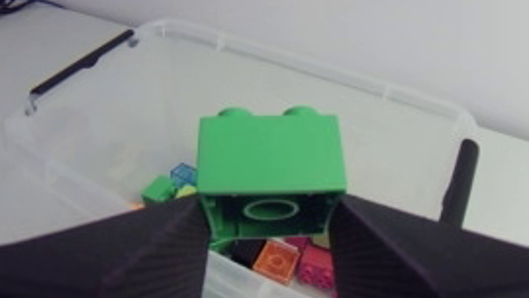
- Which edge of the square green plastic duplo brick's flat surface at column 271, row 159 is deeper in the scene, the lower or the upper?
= the upper edge
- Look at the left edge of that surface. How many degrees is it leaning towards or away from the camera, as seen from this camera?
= away from the camera by 2 degrees
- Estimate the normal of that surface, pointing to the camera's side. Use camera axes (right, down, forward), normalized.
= [-0.05, -0.49, -0.87]
